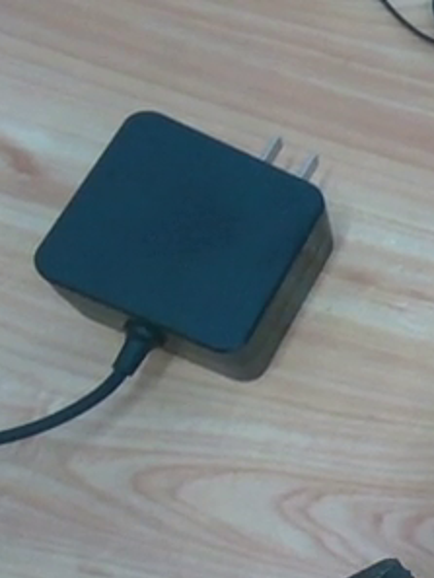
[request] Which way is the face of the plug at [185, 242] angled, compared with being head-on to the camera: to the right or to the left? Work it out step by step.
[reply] Normal (right, down, forward): [-0.20, -0.39, -0.90]
Result: left
